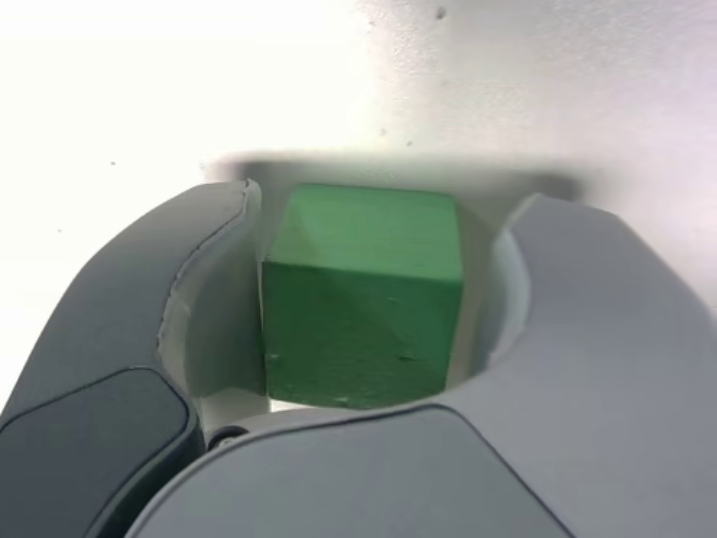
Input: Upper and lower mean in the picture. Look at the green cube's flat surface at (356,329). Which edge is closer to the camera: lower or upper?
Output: Upper.
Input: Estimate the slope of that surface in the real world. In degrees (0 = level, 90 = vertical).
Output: 5°.
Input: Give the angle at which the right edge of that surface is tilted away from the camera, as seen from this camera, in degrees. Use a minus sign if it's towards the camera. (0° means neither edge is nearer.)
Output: -4
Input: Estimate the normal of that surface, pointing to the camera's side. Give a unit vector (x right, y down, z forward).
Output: (-0.04, 0.50, -0.87)
